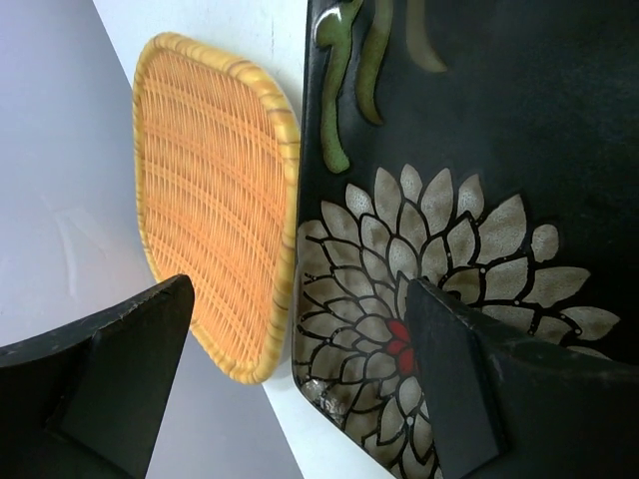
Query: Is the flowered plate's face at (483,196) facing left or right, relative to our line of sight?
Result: left
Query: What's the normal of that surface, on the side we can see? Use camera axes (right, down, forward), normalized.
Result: (-0.69, 0.21, -0.69)
